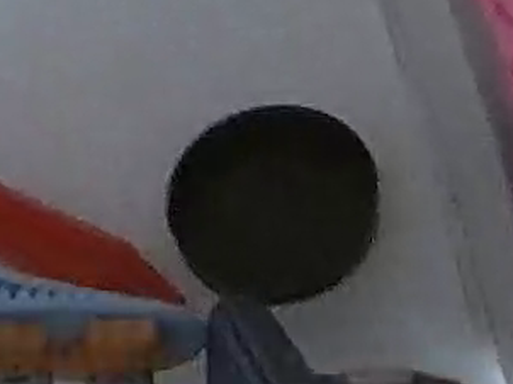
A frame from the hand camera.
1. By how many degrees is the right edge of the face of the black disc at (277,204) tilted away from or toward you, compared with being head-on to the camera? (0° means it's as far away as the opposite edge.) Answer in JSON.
{"direction": "toward", "degrees": 8}
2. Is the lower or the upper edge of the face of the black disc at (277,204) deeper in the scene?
upper
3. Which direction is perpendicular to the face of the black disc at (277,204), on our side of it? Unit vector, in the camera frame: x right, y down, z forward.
(-0.14, -0.45, -0.88)
